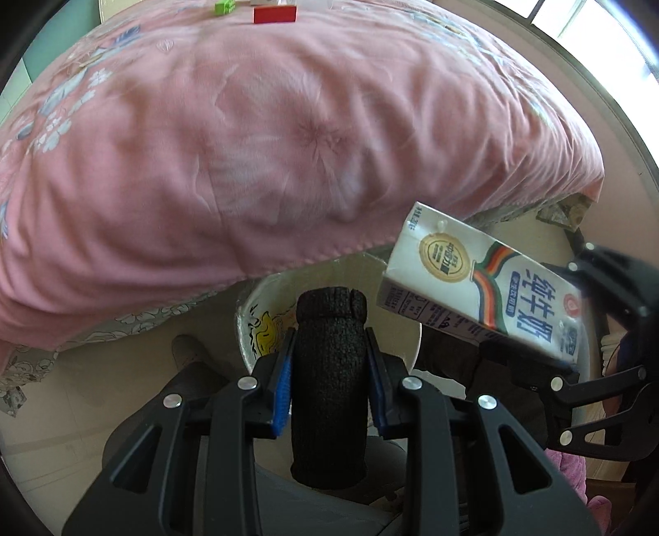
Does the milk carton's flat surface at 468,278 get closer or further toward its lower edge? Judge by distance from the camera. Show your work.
Normal (right, down, forward): x=-0.05, y=-0.42, z=-0.91
Result: closer

